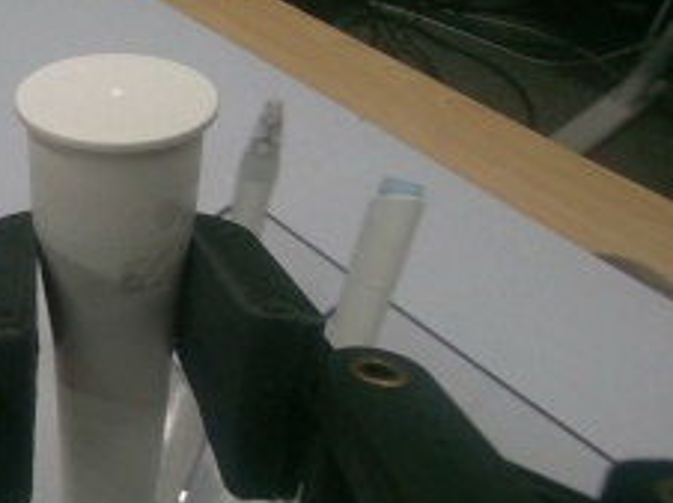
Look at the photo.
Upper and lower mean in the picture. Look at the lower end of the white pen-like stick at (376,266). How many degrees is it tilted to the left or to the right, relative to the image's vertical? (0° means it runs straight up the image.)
to the left by 19°

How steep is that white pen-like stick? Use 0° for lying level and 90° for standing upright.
65°

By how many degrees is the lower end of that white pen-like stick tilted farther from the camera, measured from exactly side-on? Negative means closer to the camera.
22

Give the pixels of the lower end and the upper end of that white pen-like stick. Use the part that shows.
(348,350) and (405,180)

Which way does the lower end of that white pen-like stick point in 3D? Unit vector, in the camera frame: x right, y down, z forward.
x=-0.25, y=0.89, z=0.37

